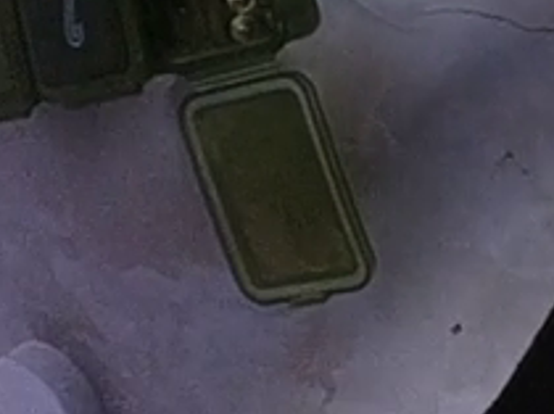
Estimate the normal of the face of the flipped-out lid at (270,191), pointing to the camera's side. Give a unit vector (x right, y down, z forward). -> (-0.42, 0.29, -0.86)
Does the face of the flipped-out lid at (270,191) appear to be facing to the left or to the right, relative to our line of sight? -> to the left
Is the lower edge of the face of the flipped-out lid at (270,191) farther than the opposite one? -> yep
